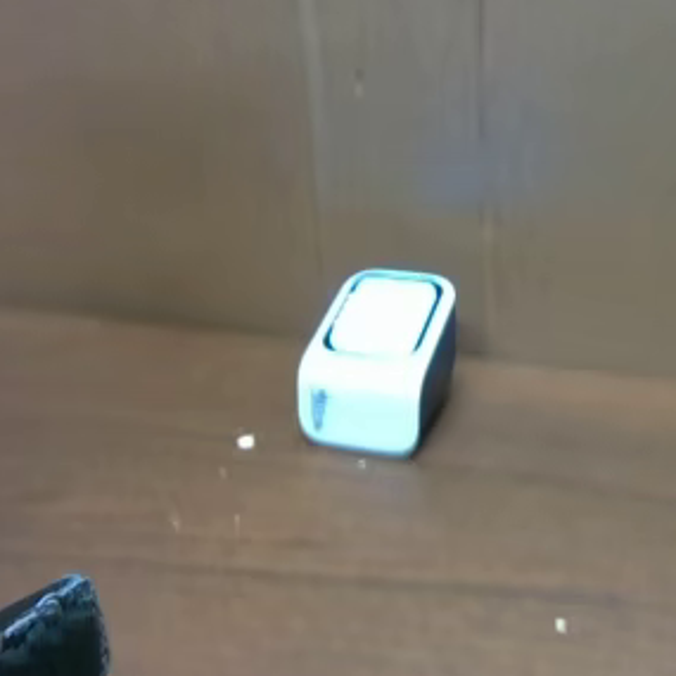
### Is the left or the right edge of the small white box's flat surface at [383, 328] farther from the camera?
Left

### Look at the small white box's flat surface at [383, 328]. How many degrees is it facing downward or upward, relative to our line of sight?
46° up

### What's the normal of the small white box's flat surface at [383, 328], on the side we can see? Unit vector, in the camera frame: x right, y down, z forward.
x=-0.23, y=-0.69, z=-0.68

